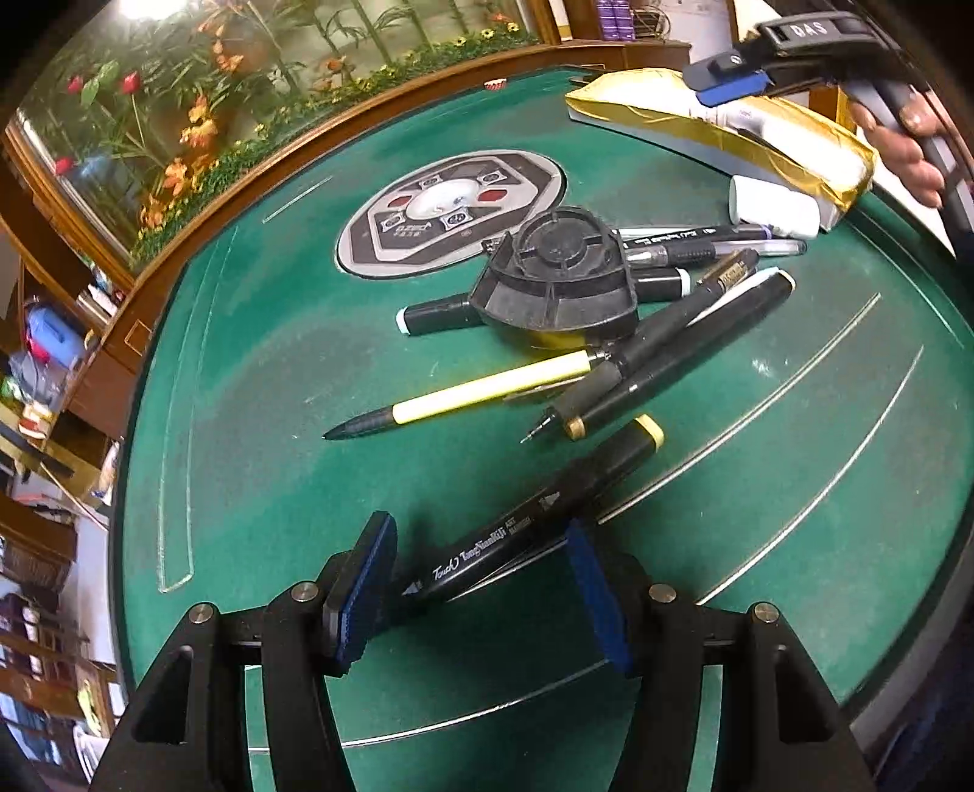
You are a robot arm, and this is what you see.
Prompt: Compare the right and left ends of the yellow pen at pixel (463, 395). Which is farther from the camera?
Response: The left end.

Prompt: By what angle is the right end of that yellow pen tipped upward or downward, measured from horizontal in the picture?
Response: Upward by 16 deg.

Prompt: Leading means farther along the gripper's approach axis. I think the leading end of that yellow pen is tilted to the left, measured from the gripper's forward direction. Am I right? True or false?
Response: True.

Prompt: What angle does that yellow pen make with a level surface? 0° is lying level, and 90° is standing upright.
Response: 8 deg.

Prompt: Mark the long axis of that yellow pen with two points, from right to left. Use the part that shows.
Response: (604, 356) and (323, 436)

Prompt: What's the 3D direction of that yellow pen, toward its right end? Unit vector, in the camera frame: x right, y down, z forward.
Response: (0.91, -0.25, -0.32)

